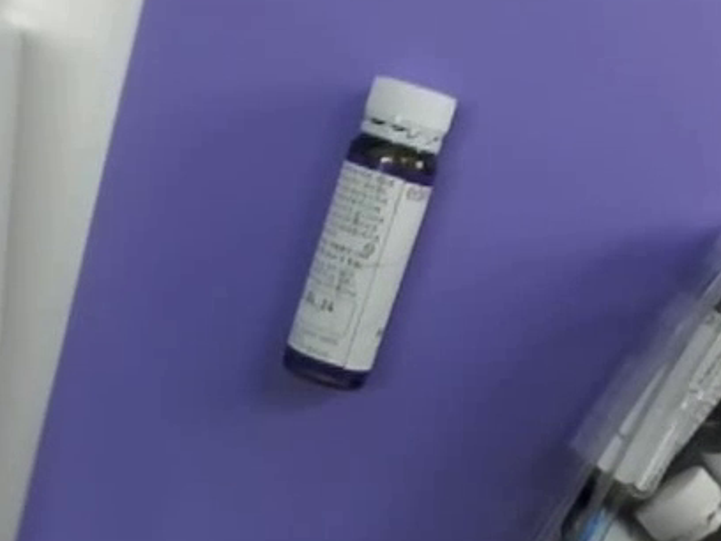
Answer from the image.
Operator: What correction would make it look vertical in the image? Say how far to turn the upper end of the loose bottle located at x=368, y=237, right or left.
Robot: Turn it 17 degrees left.
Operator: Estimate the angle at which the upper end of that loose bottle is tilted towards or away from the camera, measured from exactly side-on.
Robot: 6 degrees towards the camera.
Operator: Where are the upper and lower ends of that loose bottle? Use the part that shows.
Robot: x=415, y=84 and x=323, y=382
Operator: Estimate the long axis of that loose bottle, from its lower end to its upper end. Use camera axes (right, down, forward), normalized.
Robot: (0.29, -0.95, -0.13)
